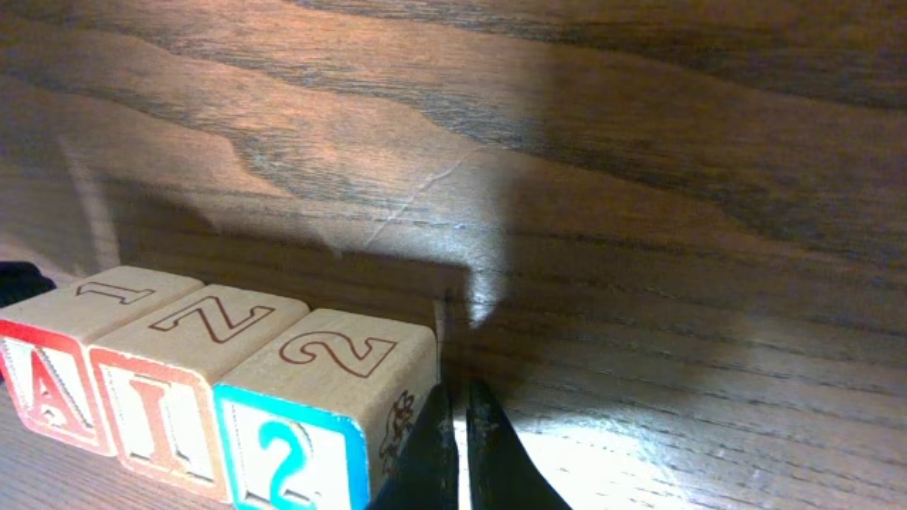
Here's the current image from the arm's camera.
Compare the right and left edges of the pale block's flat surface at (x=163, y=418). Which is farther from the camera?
Left.
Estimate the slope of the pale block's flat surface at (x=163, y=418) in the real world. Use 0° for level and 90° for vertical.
2 degrees.
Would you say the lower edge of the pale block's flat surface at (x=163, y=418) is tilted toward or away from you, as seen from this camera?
Away.
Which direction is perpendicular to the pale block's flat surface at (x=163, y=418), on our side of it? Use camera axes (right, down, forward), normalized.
x=-0.30, y=0.29, z=-0.91
